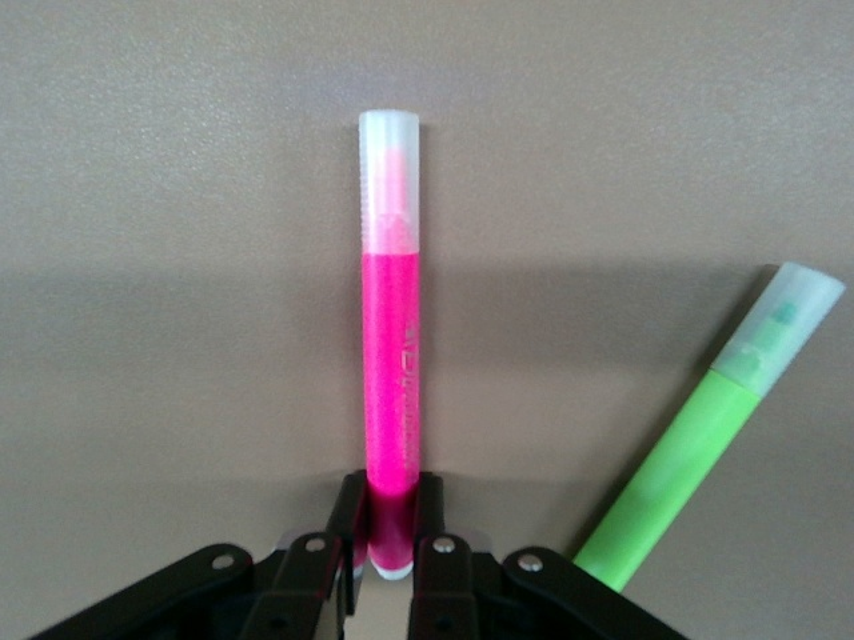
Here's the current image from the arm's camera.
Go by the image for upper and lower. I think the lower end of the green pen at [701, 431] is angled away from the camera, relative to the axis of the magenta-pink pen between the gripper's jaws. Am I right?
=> No.
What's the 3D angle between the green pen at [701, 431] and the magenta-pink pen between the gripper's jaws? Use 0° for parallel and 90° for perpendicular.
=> 29°.
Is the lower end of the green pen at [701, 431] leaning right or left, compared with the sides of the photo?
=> Left.
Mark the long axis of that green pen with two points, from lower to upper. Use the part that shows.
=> [592, 578] and [818, 271]
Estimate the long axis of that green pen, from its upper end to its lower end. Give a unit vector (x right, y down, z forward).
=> x=-0.49, y=0.85, z=0.20
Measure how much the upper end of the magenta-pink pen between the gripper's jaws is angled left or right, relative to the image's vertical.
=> Left by 1°.
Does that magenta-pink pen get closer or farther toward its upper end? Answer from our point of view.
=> Closer.
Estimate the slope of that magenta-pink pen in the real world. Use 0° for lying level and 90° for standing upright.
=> 0°.
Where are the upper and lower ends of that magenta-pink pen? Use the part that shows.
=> [388, 111] and [392, 579]
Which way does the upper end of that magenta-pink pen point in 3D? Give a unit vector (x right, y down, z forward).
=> x=0.00, y=-0.98, z=-0.19
